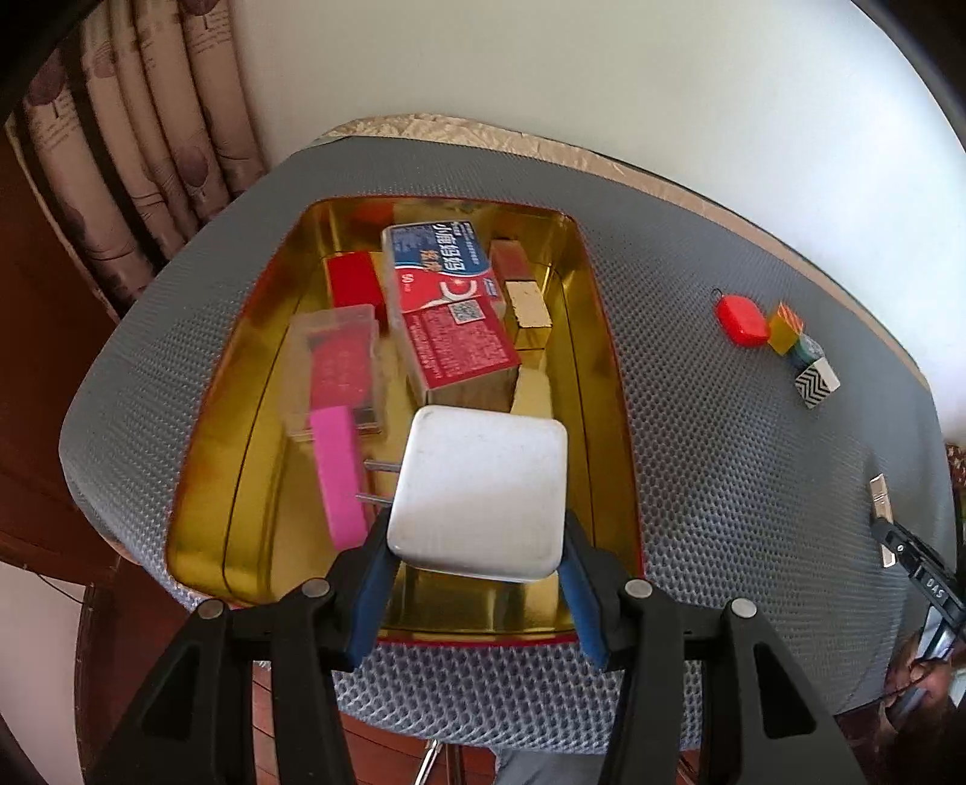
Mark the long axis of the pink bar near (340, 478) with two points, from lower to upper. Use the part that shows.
(351, 549) and (333, 406)
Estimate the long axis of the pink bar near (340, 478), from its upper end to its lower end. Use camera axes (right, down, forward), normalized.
[0.24, 0.87, -0.43]
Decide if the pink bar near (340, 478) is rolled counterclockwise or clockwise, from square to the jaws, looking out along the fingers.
CCW
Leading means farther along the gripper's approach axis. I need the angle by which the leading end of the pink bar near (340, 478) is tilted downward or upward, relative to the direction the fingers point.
51° up
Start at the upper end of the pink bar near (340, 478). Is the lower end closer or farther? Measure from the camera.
Closer
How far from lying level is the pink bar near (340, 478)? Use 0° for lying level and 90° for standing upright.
3°
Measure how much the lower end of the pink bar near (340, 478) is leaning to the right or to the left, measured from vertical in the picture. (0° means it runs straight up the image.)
7° right
